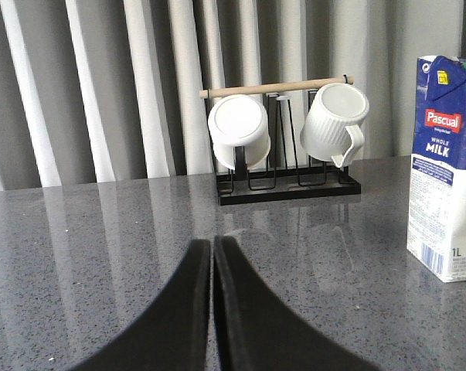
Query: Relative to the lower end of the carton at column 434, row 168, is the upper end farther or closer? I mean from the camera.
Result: Closer.
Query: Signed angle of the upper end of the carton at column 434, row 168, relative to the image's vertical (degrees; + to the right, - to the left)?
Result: 2
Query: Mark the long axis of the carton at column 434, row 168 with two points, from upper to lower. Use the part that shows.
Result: column 438, row 55 and column 431, row 280
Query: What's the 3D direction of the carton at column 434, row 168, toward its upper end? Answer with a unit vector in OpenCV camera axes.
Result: [-0.08, -0.97, -0.24]
